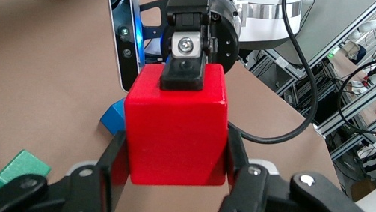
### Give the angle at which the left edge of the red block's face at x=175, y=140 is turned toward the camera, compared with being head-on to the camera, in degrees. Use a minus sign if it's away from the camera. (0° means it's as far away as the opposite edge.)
-8

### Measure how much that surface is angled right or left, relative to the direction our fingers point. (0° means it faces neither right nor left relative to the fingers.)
3 degrees left

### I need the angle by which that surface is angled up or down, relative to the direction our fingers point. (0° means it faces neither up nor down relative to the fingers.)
11 degrees down

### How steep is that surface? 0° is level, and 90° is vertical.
82 degrees

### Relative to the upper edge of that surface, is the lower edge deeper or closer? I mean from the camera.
deeper

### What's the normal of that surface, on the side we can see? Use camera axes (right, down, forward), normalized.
(-0.07, 0.50, -0.87)

